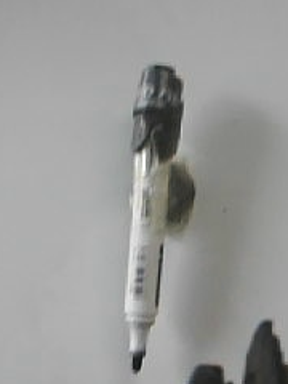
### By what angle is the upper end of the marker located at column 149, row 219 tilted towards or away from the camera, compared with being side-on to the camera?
Away from the camera by 1°.

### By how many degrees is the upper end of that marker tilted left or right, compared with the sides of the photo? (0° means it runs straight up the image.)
Right by 5°.

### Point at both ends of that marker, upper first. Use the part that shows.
column 161, row 65 and column 136, row 372

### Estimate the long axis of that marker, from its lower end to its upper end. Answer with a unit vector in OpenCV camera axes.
(0.09, -0.99, 0.06)

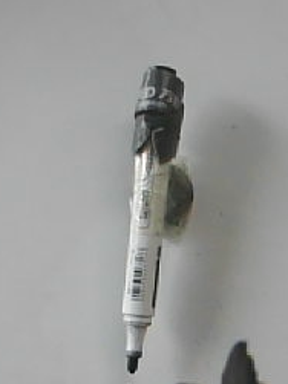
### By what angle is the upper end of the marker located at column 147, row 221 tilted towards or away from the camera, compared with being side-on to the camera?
Towards the camera by 5°.

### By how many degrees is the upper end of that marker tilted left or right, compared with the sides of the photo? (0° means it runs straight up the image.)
Right by 6°.

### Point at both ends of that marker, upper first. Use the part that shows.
column 164, row 66 and column 130, row 372

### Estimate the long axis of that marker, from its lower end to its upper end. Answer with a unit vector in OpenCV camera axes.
(0.11, -0.99, -0.05)

